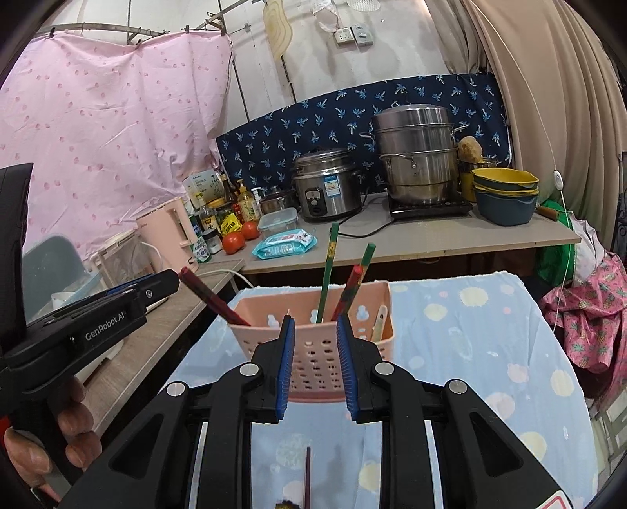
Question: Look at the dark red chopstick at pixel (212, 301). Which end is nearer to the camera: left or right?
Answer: Left.

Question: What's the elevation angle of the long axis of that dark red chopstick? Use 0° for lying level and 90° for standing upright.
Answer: 69 deg.

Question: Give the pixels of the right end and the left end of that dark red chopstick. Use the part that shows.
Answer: (246, 330) and (180, 270)

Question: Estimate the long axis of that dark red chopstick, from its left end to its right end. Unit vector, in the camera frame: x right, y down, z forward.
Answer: (0.53, 0.71, 0.47)

